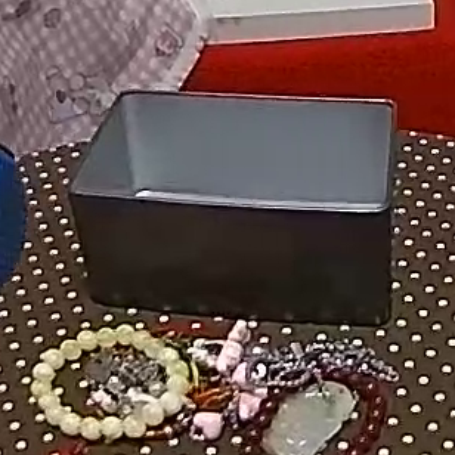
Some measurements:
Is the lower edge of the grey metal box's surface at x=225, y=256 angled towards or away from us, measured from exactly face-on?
Away.
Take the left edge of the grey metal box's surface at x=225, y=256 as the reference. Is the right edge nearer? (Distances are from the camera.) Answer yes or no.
Yes.
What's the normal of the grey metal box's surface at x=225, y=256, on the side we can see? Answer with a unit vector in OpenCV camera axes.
(-0.19, 0.62, -0.76)
